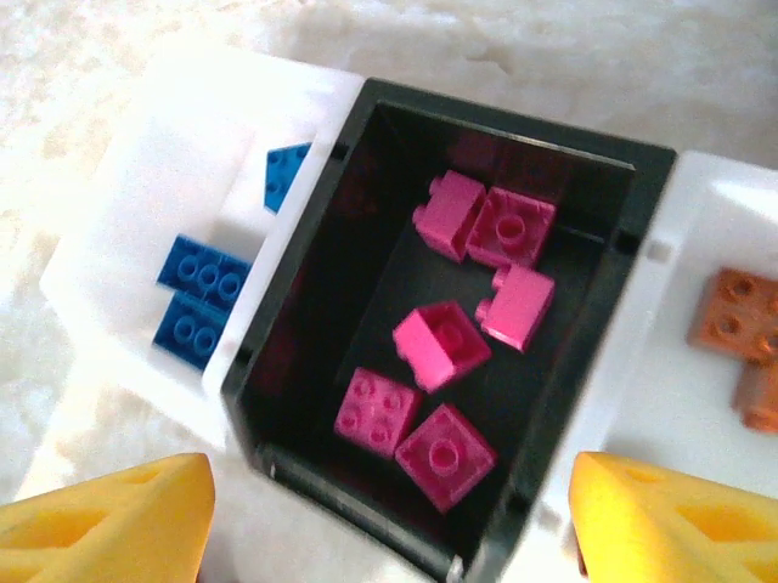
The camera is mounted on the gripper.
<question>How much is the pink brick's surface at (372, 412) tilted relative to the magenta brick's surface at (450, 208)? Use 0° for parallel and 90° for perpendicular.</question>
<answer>3 deg</answer>
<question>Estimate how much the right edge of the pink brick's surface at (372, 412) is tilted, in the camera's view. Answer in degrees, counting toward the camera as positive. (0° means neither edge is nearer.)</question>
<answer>18</answer>
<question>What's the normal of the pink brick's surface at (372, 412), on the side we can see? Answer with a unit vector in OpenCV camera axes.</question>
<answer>(-0.29, -0.24, -0.93)</answer>
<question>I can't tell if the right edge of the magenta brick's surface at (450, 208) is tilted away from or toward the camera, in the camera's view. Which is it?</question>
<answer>toward</answer>
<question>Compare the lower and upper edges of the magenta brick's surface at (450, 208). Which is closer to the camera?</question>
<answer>lower</answer>
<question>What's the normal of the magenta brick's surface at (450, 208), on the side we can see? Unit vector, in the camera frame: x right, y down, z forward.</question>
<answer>(-0.30, -0.20, -0.93)</answer>
